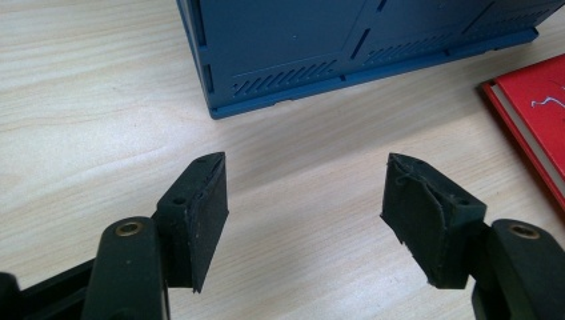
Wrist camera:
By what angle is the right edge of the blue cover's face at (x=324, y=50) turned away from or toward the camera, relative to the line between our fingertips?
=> 20 degrees away from the camera.
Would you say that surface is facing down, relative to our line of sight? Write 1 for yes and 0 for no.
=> 1
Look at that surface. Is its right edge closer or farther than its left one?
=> Farther.
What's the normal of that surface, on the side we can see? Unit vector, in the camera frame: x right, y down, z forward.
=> [0.34, 0.91, -0.24]
